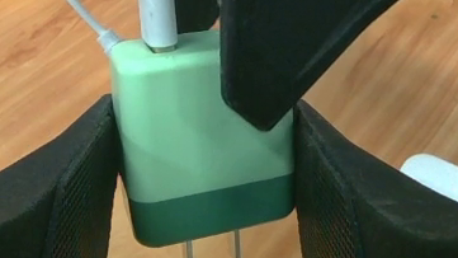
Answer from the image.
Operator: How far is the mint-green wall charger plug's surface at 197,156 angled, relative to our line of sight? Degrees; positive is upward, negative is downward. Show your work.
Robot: Normal (right, down, forward): (0.19, 0.32, -0.93)
Result: -22
